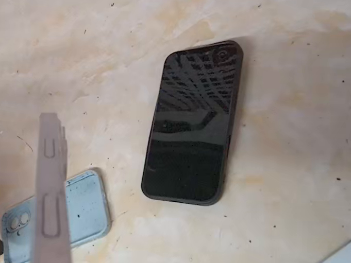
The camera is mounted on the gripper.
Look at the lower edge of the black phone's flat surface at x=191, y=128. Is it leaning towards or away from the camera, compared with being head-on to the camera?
Towards the camera.
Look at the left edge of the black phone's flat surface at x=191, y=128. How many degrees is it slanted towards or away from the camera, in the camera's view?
Away from the camera by 21°.
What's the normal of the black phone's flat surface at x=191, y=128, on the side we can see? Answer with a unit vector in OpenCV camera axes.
[-0.37, -0.37, -0.85]
